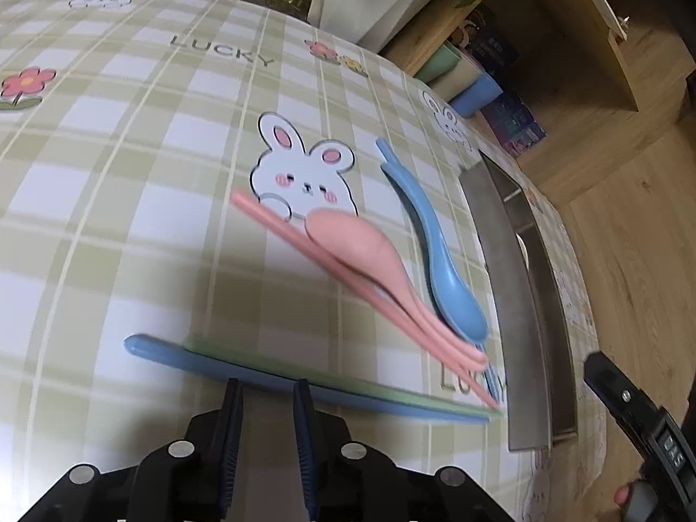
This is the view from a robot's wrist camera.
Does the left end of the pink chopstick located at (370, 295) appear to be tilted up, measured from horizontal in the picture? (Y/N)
Y
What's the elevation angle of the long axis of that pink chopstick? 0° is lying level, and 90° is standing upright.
0 degrees.
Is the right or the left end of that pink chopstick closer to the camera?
The left end.
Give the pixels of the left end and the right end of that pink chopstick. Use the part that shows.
(231, 193) and (499, 405)
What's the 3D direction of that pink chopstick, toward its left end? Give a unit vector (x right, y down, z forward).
x=-0.77, y=-0.59, z=-0.25
